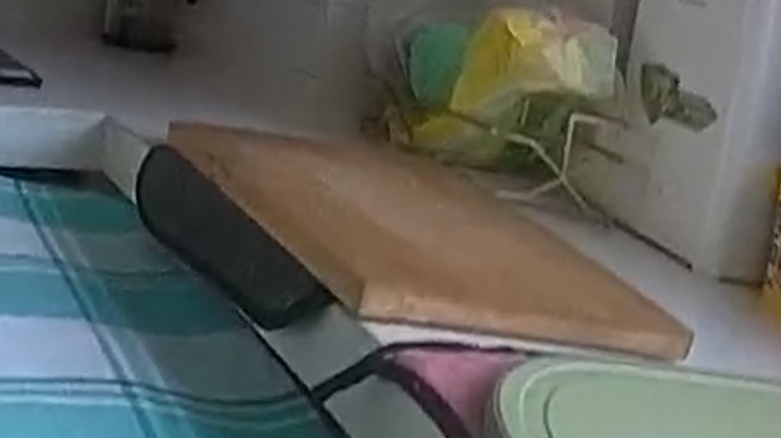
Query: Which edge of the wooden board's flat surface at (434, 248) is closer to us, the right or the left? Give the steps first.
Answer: Normal (right, down, forward): x=0.23, y=-0.94, z=-0.23
Result: The left edge
